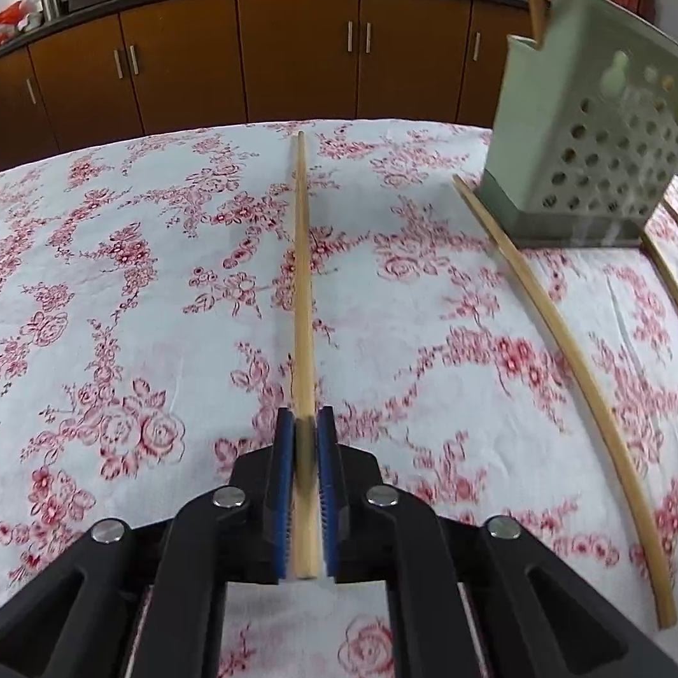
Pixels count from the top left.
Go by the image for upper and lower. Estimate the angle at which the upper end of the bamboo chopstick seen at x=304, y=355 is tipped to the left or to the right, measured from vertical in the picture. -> Left by 1 deg
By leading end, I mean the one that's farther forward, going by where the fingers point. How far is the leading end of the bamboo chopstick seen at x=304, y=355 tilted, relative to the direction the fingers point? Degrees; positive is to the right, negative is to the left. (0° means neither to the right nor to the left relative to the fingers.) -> -1
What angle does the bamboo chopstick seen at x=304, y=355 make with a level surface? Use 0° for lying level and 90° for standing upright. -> 0 deg
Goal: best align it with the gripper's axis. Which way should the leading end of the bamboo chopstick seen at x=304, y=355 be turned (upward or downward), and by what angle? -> Turn it down by 36 deg
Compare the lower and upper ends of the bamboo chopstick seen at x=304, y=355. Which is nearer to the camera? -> Lower
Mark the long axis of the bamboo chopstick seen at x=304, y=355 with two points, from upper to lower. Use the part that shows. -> x=301, y=131 and x=307, y=577
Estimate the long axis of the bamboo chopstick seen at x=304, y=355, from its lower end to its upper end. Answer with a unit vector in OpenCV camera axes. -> (-0.06, -0.81, 0.58)
